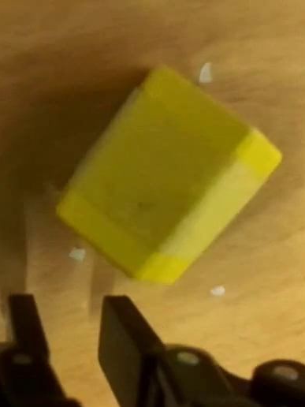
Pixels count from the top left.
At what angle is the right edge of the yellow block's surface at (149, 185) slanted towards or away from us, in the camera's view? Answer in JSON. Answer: {"direction": "towards", "degrees": 7}
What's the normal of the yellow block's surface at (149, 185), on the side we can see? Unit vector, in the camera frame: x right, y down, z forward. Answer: [-0.11, -0.01, -0.99]
